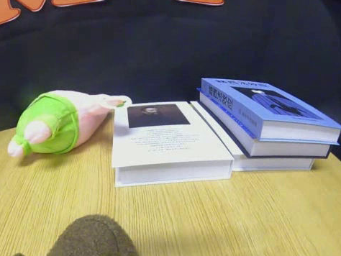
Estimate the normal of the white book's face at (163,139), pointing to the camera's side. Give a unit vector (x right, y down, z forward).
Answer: x=0.01, y=-0.89, z=-0.46
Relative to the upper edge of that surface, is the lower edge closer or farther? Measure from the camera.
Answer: closer
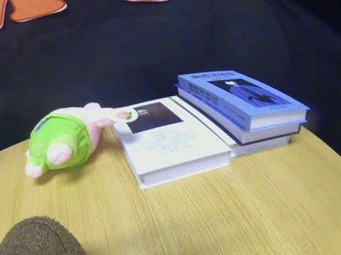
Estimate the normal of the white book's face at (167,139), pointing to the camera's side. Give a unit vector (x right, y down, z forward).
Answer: x=-0.07, y=-0.85, z=-0.53
